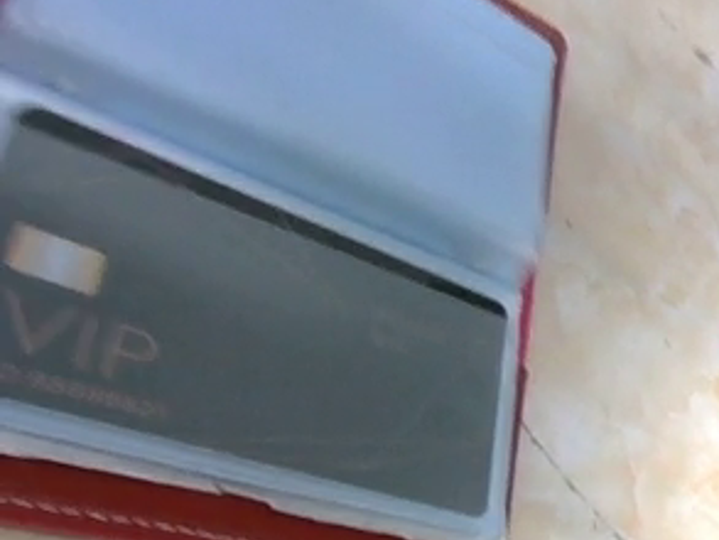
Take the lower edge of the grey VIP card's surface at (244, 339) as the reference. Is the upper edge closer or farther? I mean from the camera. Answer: Farther
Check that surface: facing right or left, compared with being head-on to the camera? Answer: Right
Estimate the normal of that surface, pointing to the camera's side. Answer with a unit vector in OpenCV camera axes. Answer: x=0.45, y=-0.40, z=-0.79
